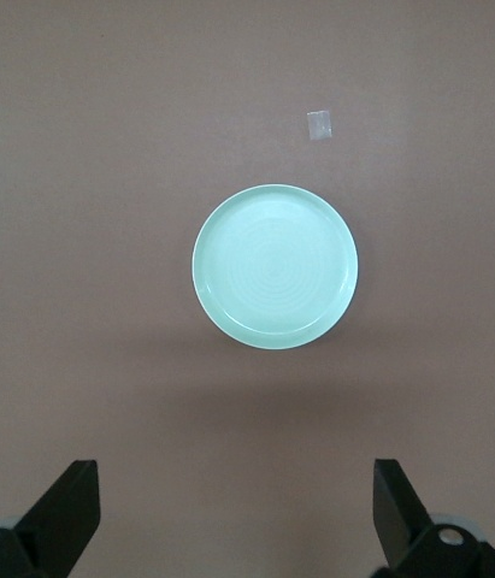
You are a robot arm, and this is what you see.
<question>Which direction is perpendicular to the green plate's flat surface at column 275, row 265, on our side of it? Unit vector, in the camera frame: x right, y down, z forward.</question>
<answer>x=-0.09, y=0.11, z=-0.99</answer>
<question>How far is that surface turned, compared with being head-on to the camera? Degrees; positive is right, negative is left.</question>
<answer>-2</answer>
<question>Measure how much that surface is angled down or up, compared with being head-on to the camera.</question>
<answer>Down by 4 deg.</answer>
